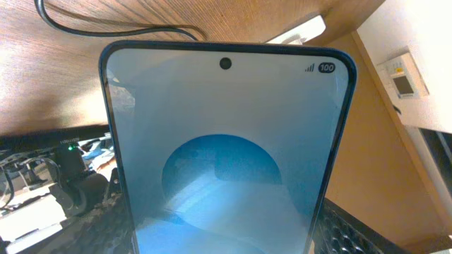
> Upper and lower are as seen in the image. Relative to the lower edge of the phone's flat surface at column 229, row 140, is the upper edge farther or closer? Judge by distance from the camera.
closer
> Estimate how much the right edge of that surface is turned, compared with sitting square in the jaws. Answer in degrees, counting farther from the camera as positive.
-2
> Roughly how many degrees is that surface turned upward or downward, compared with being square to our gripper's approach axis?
up by 4 degrees
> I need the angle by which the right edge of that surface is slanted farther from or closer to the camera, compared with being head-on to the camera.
closer by 1 degree
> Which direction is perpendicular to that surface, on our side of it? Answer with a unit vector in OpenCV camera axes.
[-0.03, 0.38, -0.93]
